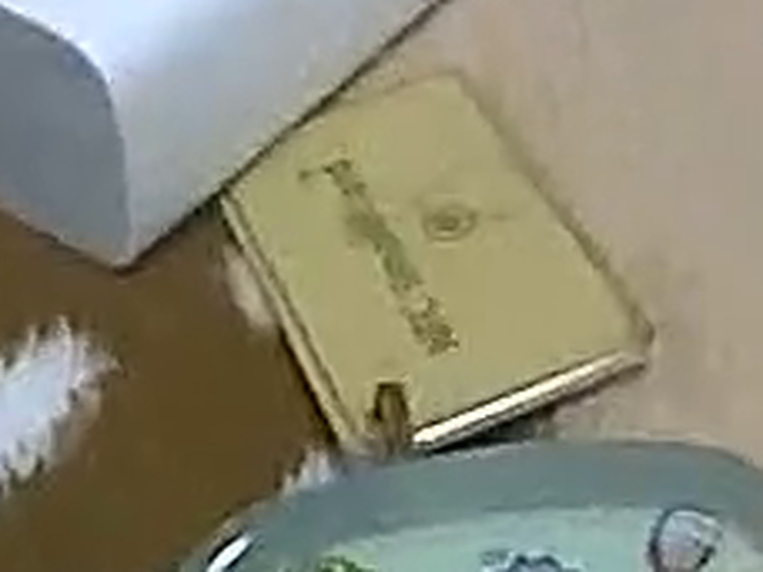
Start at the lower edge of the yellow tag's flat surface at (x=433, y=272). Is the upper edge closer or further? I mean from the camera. Further
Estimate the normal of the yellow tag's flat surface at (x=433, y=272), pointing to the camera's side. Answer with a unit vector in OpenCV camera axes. x=-0.11, y=-0.73, z=-0.68
